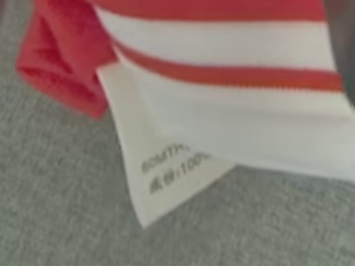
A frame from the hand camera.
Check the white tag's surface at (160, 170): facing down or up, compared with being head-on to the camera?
down
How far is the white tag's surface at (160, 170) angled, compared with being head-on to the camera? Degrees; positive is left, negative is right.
-30
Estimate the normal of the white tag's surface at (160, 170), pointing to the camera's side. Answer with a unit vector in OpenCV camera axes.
[0.47, 0.36, -0.80]
